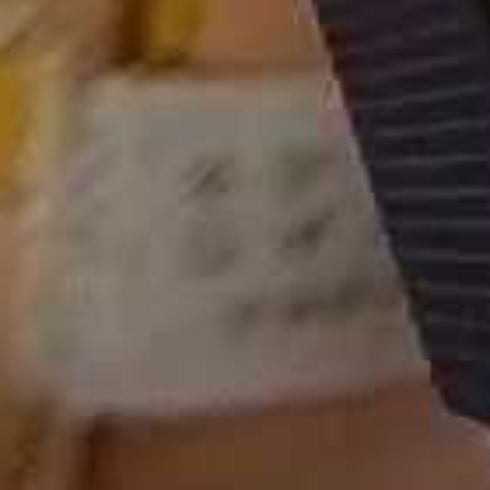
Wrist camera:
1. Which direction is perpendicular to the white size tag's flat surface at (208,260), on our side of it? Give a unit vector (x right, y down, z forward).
x=-0.06, y=0.00, z=-1.00
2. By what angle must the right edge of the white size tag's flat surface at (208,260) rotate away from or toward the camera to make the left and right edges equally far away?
Turn it away from the camera by 4°
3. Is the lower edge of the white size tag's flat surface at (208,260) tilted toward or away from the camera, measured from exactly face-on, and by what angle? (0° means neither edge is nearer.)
0°
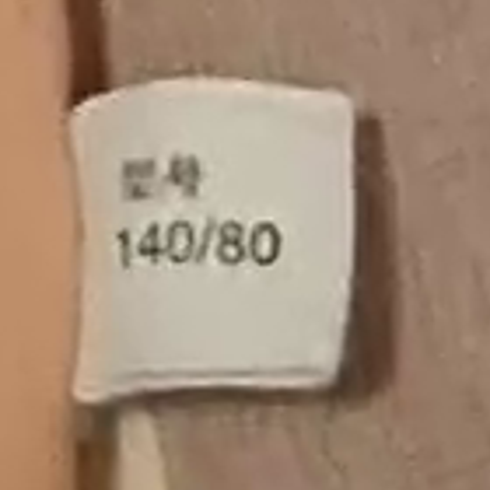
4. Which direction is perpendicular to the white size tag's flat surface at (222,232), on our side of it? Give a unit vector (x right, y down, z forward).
x=-0.31, y=-0.33, z=-0.89
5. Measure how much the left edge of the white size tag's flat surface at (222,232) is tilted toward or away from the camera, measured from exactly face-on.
Away by 20°
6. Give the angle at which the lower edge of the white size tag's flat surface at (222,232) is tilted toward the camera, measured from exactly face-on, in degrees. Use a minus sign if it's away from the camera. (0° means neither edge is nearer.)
20
